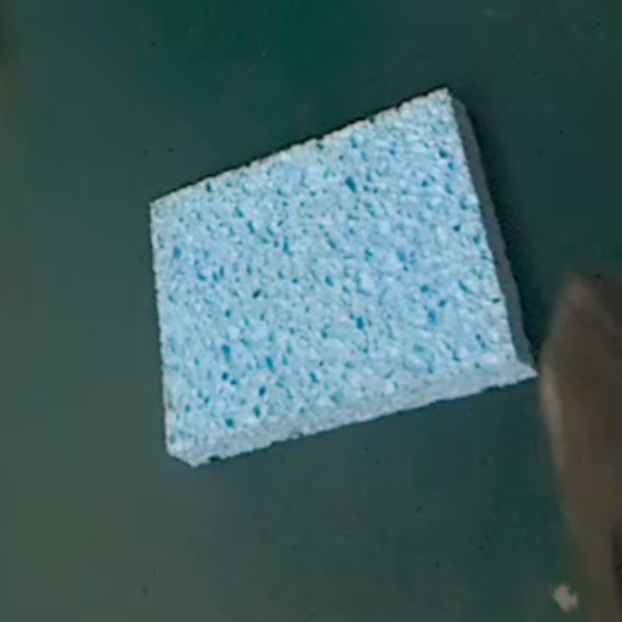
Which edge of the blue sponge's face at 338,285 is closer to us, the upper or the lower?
the lower edge

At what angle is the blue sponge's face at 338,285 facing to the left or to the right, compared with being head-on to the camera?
to the left by 30 degrees

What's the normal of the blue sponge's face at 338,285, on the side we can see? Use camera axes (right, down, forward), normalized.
x=-0.50, y=-0.23, z=-0.83

